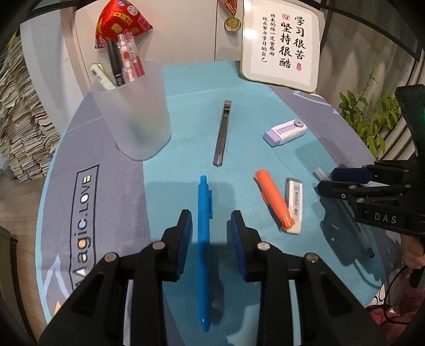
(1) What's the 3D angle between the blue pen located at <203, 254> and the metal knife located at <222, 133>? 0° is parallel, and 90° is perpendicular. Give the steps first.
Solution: Ends: upper <204, 175>; lower <205, 331>
Axis, lower to upper (right, down, forward): (-0.01, -0.82, 0.57)
Other ends: upper <228, 100>; lower <216, 166>
Other axis, lower to upper: (0.16, -0.83, 0.53)
Result: 10°
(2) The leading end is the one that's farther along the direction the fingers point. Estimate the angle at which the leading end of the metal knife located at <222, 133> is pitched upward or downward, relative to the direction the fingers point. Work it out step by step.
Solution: Ends: upper <228, 100>; lower <216, 166>
Axis, lower to upper (right, down, forward): (0.16, -0.83, 0.53)
Fingers: (-0.01, -0.26, 0.97)
Result: 43° upward
